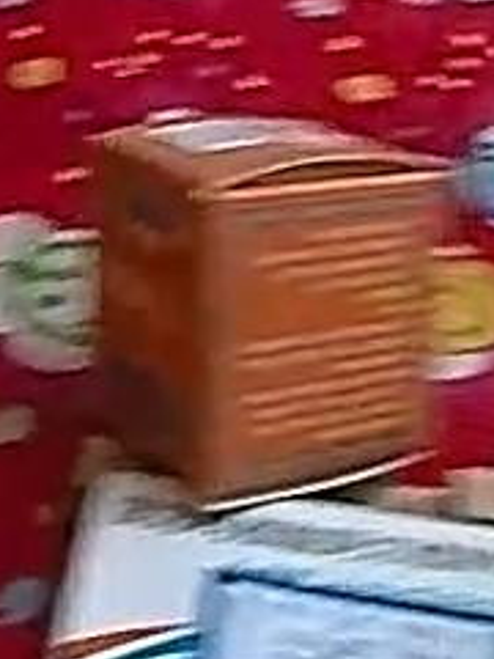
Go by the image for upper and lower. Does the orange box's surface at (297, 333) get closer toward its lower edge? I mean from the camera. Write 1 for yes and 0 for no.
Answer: 0
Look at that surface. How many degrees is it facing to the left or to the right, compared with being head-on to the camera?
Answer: 28 degrees to the right
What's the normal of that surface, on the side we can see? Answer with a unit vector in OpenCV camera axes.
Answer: [0.43, 0.26, -0.86]
